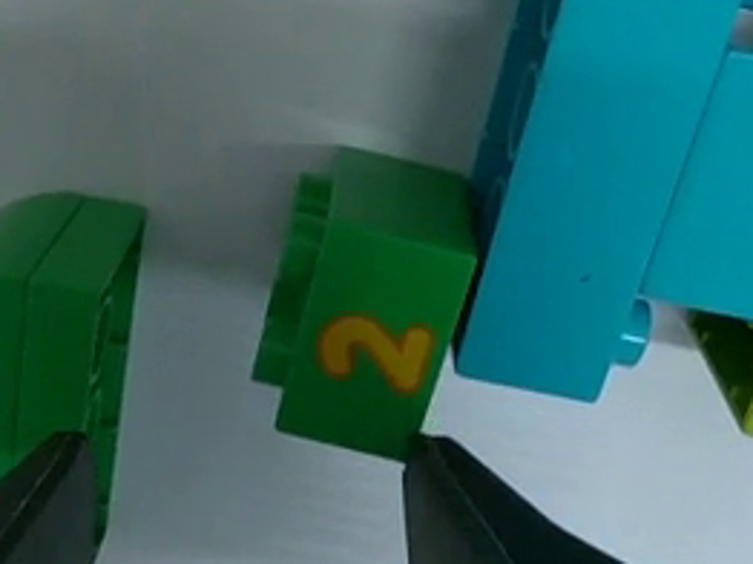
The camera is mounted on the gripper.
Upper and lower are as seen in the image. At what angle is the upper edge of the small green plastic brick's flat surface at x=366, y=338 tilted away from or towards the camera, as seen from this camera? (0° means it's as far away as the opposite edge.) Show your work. Normal (right, down, forward): (-0.03, 0.44, -0.90)
Result: 29 degrees towards
